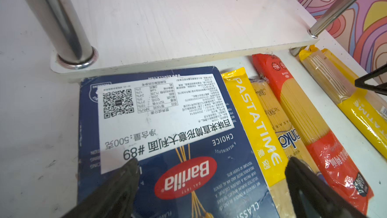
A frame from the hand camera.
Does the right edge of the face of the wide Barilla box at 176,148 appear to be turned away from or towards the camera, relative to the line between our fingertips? away
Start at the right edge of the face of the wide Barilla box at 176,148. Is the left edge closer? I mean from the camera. yes
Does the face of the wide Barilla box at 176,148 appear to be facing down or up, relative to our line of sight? up
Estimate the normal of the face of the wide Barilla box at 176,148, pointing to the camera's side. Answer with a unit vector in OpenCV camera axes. (0.26, -0.37, -0.89)
